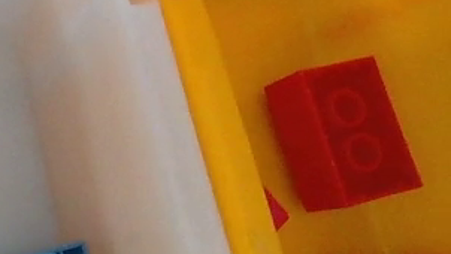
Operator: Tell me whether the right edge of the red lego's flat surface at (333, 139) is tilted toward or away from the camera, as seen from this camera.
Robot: Away from the camera
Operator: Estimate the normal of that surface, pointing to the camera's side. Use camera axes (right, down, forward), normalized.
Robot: [0.45, -0.17, -0.88]
